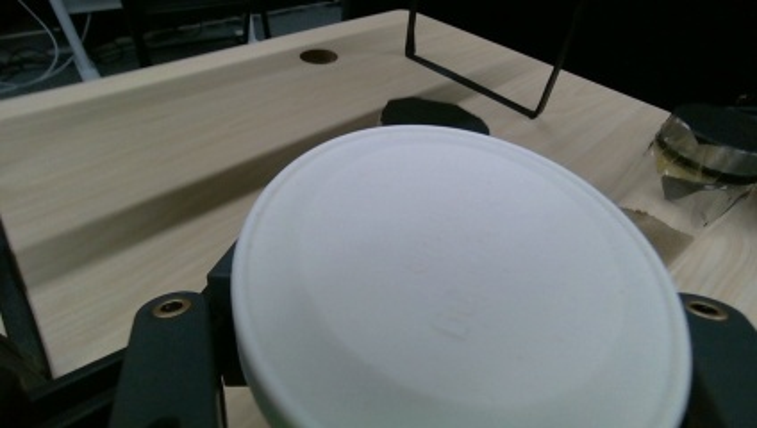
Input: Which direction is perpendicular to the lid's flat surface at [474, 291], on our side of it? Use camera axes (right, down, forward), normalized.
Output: (0.04, -0.68, -0.73)
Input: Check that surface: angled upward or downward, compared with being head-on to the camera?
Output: Upward.
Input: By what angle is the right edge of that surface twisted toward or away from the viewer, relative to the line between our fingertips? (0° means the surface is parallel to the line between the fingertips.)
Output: Away from the viewer by 2 degrees.
